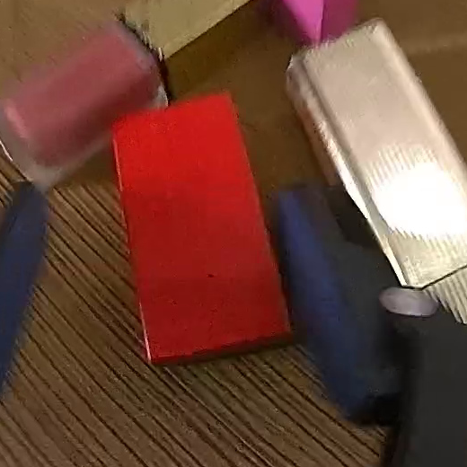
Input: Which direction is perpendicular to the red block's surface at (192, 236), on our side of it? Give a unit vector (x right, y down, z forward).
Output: [-0.03, -0.31, -0.95]
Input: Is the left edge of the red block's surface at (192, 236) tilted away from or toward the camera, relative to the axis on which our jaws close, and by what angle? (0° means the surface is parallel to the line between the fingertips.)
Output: 9° away
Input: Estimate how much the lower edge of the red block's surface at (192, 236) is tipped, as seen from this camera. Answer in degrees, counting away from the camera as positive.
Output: -18
